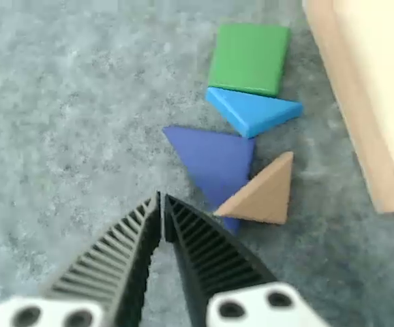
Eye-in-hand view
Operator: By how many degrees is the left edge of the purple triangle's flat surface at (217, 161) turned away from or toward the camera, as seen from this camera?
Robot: 3 degrees away
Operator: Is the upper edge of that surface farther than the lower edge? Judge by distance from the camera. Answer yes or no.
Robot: yes
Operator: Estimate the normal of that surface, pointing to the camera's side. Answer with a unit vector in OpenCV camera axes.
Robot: (-0.12, -0.16, -0.98)
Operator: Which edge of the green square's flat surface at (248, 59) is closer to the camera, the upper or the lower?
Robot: lower
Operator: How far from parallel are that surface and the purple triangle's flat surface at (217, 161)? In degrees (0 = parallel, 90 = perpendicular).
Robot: 2 degrees
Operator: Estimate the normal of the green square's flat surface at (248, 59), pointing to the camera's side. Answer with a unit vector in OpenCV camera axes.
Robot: (-0.09, -0.15, -0.98)
